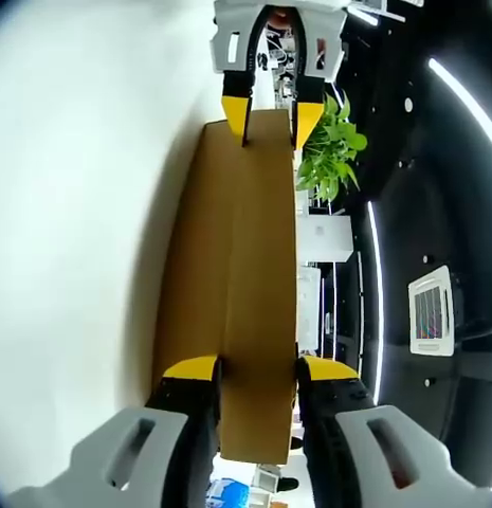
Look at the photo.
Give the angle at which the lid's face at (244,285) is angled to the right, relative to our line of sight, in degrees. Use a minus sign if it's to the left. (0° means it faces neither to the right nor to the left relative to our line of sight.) -15
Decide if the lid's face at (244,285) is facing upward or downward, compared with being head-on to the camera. up
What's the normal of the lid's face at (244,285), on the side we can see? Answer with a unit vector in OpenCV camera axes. x=-0.25, y=-0.39, z=-0.88
